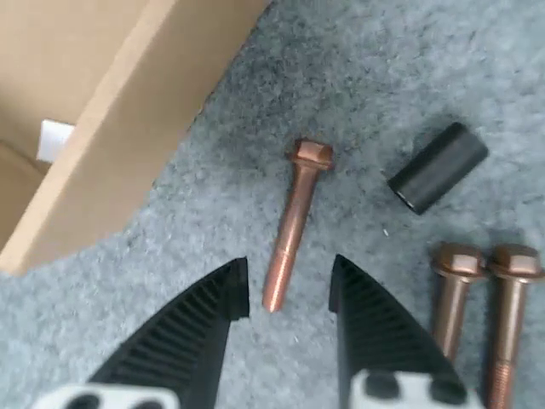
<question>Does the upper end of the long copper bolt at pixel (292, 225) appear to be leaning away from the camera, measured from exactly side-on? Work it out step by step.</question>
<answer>Ends: upper (315, 141); lower (269, 311)
Axis, lower to upper (right, down, forward): [0.24, -0.94, -0.26]
Result: No</answer>
